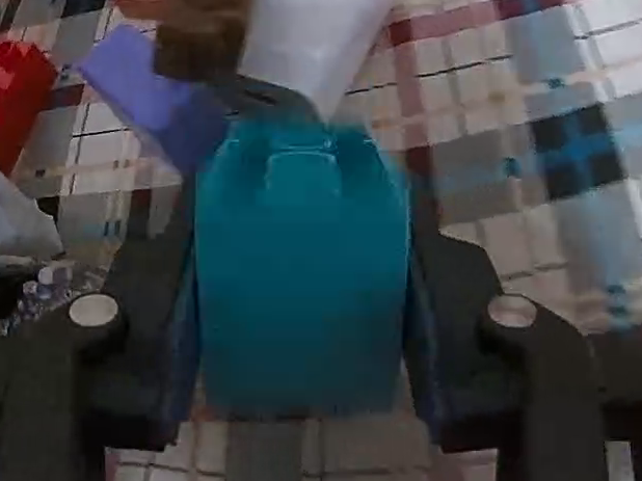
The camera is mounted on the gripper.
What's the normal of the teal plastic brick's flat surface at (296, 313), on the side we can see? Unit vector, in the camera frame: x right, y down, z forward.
x=0.02, y=0.48, z=-0.88
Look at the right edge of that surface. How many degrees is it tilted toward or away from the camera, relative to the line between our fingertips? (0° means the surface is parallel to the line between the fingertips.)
Toward the camera by 1 deg.
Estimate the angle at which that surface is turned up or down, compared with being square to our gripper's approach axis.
Up by 5 deg.
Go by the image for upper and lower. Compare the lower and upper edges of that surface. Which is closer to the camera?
The upper edge.
